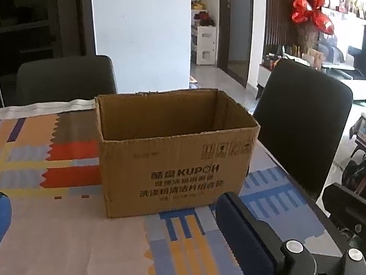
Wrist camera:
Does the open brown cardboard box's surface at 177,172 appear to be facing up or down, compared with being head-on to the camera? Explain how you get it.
Normal (right, down, forward): x=0.29, y=0.55, z=-0.78
Result: Down.

